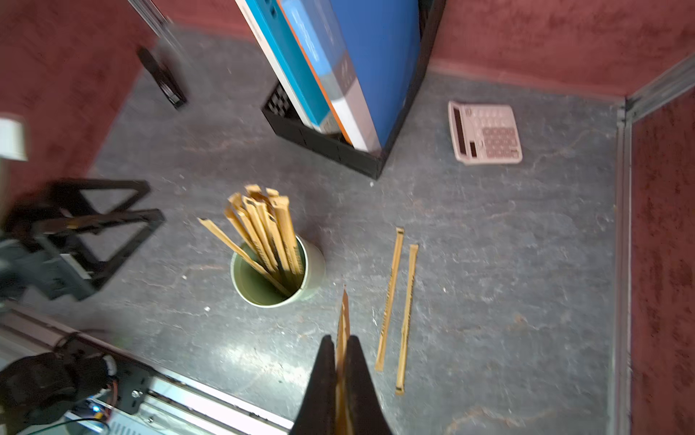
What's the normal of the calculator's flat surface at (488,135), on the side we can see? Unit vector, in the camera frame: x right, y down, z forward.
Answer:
(0.07, -0.22, -0.97)
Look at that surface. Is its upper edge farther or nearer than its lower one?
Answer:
Farther
